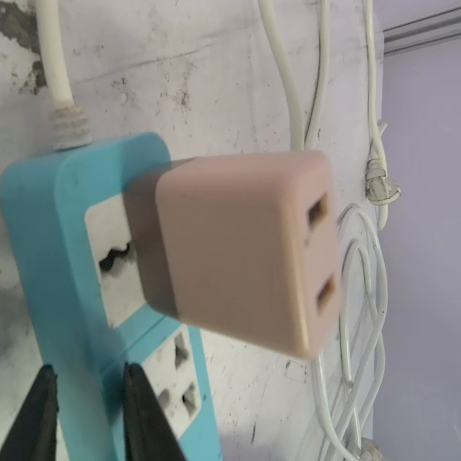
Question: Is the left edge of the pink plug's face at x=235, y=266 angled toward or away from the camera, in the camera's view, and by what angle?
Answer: Away by 27 deg

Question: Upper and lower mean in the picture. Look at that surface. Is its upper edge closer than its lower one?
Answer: Yes

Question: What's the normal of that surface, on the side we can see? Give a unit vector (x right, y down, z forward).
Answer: x=-0.41, y=0.37, z=-0.84

